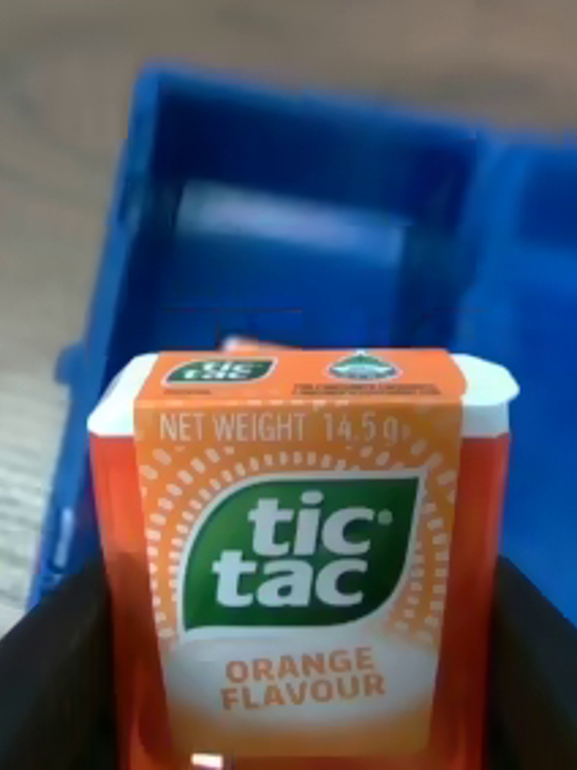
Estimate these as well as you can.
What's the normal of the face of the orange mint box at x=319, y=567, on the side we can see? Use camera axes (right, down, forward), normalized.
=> [-0.05, 0.37, -0.93]
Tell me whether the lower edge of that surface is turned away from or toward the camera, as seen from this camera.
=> away
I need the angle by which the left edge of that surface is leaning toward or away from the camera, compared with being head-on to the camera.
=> 2 deg away
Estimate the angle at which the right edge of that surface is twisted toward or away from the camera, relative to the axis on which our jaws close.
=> 2 deg toward
